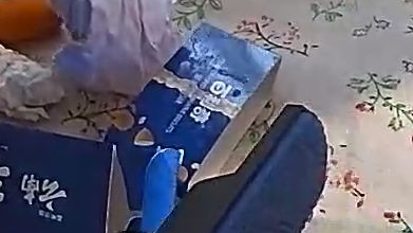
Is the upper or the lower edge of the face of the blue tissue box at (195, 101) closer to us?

the lower edge

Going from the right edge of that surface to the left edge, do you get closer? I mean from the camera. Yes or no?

no

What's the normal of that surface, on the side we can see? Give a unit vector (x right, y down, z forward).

[-0.20, -0.59, -0.78]

